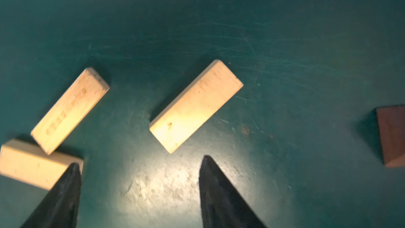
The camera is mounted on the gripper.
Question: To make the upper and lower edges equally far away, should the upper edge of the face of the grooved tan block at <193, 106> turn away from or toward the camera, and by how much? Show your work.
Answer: Normal (right, down, forward): [0.19, 0.25, -0.95]
Result: turn it away from the camera by 13 degrees

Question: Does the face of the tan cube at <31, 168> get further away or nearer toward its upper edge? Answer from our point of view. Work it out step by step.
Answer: Normal (right, down, forward): [0.20, 0.24, -0.95]
Result: nearer

